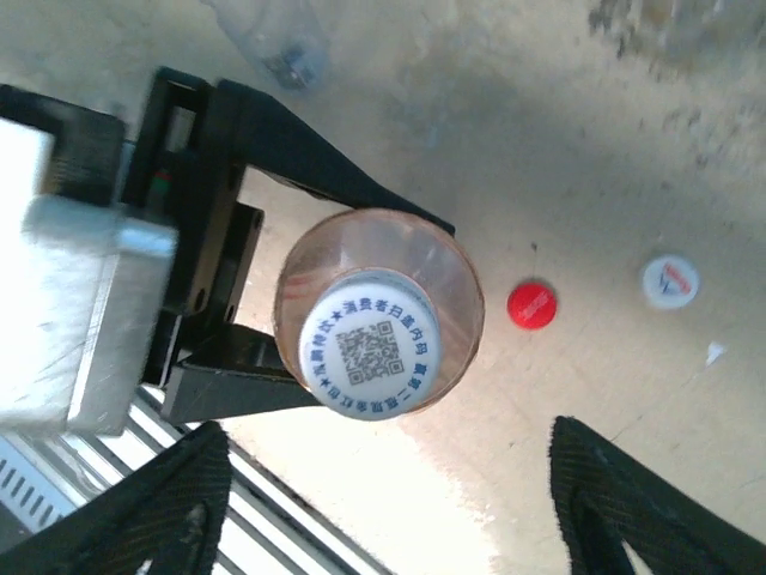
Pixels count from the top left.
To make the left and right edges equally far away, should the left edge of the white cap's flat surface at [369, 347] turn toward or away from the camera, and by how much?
Turn it 3° toward the camera
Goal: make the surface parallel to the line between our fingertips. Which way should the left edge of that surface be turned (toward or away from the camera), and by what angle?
0°
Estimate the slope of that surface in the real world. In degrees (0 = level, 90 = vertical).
14°
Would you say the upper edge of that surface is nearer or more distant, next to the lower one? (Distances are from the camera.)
Nearer
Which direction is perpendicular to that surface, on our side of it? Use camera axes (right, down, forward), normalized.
(-0.02, 0.10, -1.00)
